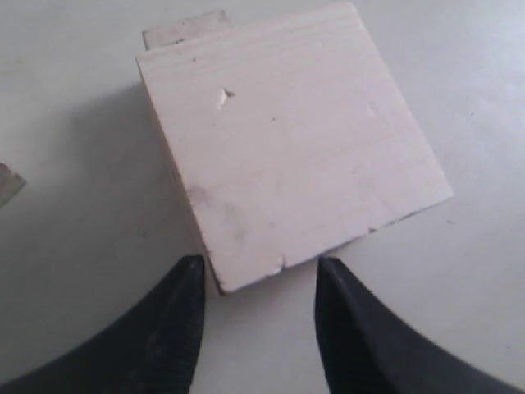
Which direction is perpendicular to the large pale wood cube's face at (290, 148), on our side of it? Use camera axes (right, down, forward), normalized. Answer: (0.16, -0.24, -0.96)
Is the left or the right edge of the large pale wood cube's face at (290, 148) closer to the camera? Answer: left
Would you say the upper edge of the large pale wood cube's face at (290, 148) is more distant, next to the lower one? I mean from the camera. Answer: yes
